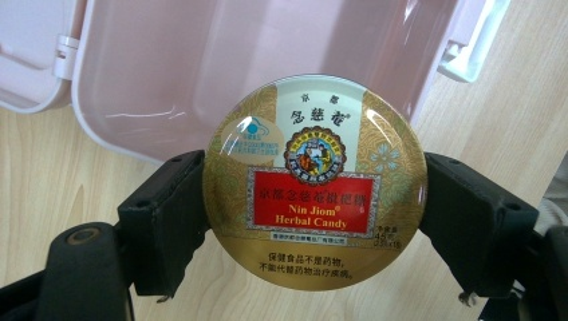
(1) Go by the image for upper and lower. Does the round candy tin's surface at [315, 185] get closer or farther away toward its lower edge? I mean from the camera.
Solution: farther away
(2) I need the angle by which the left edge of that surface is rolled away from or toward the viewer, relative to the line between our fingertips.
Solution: 4 degrees away from the viewer
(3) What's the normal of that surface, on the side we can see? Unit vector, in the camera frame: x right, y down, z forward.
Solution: x=-0.06, y=0.21, z=-0.97
